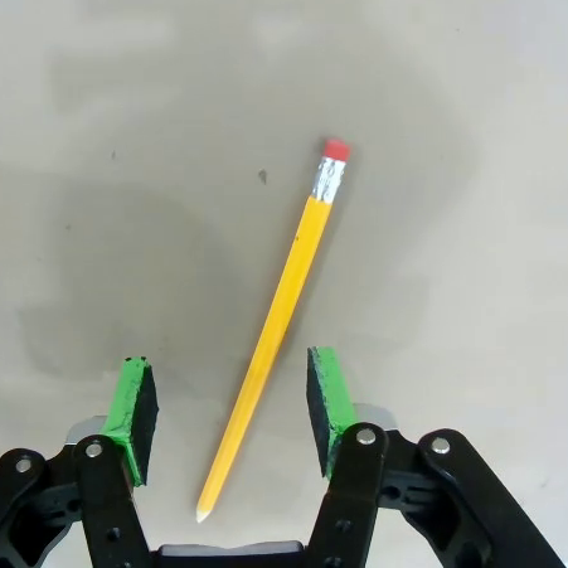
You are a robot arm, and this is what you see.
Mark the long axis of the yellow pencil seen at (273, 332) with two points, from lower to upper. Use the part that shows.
(198, 520) and (340, 141)
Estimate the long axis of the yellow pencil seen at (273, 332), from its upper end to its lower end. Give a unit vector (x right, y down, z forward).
(-0.30, 0.85, 0.42)
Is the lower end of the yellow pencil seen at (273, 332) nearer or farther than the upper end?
farther
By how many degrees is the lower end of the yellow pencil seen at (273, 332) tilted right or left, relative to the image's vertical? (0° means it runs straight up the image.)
left by 21°
